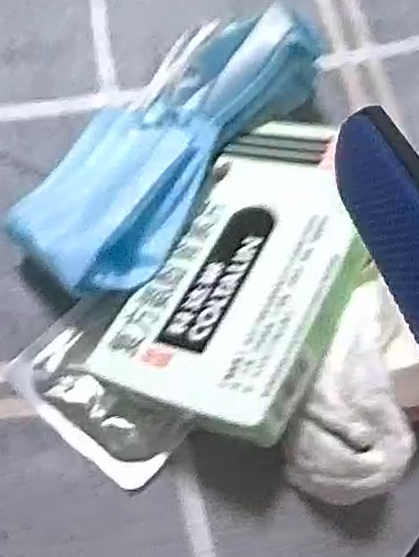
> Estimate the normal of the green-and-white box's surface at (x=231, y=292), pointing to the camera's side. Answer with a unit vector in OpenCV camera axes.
(-0.32, -0.57, -0.76)
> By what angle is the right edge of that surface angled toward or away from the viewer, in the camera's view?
21° toward
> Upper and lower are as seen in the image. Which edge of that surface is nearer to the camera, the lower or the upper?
lower
